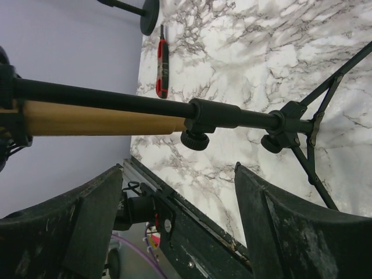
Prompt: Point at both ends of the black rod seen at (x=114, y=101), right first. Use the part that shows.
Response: (x=195, y=112) and (x=13, y=88)

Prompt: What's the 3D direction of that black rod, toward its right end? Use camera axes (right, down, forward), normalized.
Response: (0.85, 0.05, 0.52)

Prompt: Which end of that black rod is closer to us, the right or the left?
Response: Left.

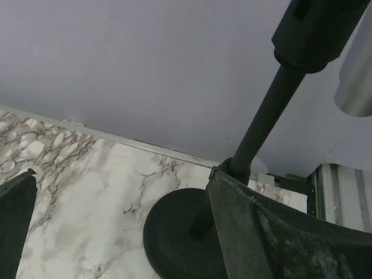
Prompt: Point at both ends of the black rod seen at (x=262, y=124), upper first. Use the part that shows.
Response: (x=295, y=67) and (x=231, y=176)

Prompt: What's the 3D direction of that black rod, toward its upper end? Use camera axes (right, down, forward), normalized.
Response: (0.14, -0.56, -0.82)

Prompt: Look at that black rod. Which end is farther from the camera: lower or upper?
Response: Lower.

